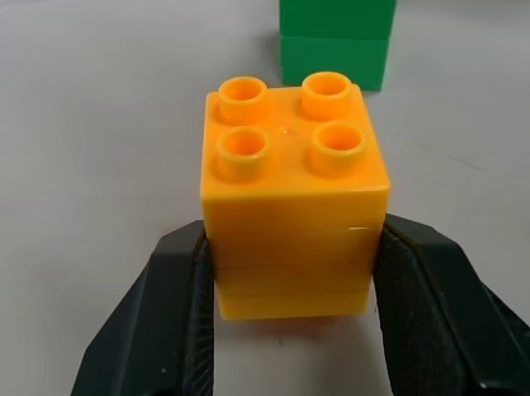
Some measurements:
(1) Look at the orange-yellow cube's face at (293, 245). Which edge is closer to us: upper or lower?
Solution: Upper
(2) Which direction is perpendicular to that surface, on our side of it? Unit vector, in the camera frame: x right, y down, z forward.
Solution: (0.04, 0.71, -0.70)
